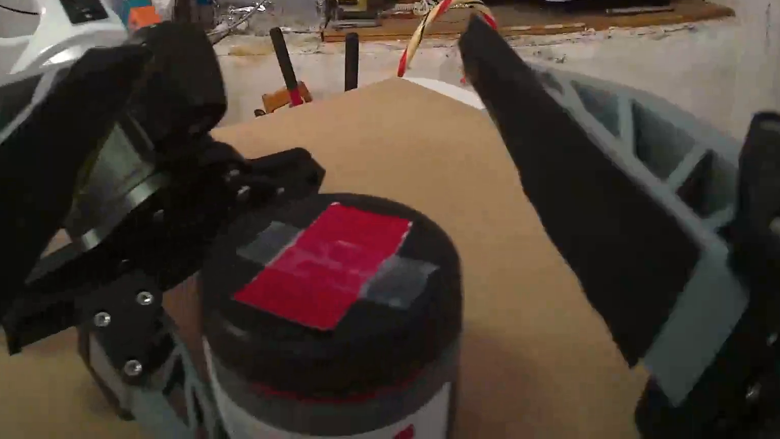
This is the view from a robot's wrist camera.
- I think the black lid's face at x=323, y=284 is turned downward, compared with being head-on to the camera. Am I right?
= nope
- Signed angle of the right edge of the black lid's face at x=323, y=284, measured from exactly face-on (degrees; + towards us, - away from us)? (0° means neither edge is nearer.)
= 4
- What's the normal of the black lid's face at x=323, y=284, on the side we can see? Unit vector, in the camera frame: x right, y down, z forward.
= (-0.01, -0.82, -0.57)
